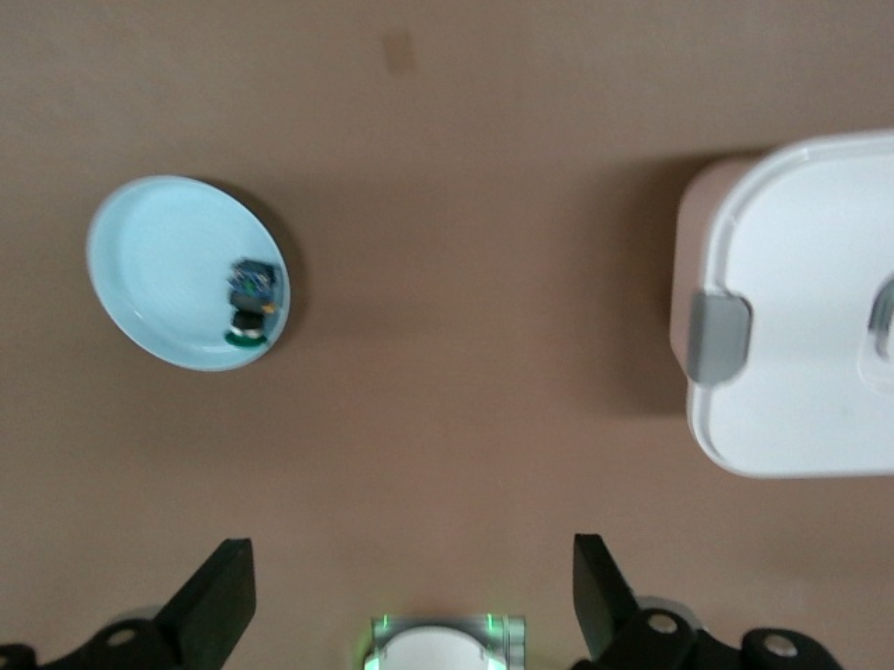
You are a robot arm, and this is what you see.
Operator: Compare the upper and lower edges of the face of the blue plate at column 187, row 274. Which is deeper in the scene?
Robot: the lower edge
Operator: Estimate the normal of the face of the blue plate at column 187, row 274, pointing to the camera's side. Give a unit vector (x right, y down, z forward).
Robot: [-0.03, 0.40, -0.92]
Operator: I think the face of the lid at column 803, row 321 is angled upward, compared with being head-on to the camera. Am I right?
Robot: no
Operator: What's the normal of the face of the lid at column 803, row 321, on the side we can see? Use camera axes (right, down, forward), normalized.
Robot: [-0.04, 0.41, -0.91]
